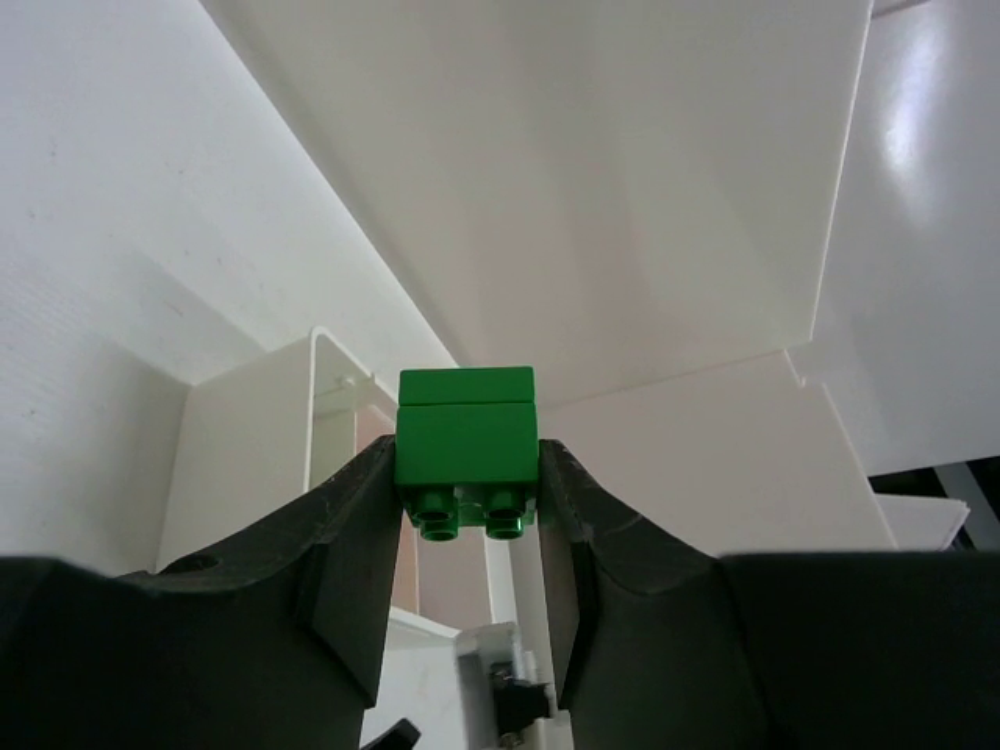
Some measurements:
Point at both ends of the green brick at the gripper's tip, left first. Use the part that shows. (398, 388) and (533, 385)
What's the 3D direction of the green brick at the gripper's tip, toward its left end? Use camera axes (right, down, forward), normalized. x=-1.00, y=0.03, z=0.00
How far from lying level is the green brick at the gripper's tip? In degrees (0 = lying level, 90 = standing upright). 73°
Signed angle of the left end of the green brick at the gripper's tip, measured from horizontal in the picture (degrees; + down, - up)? 2
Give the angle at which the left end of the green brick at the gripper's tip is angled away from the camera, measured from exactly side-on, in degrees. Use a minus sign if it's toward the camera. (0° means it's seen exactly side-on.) 3
